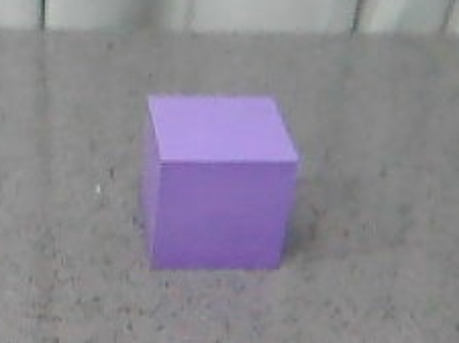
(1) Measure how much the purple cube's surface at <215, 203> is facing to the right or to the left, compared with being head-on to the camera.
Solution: 9 degrees right
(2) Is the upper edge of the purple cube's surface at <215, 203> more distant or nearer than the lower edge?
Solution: Nearer
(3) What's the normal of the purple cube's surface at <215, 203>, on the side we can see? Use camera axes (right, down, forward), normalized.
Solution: x=0.14, y=0.52, z=-0.84
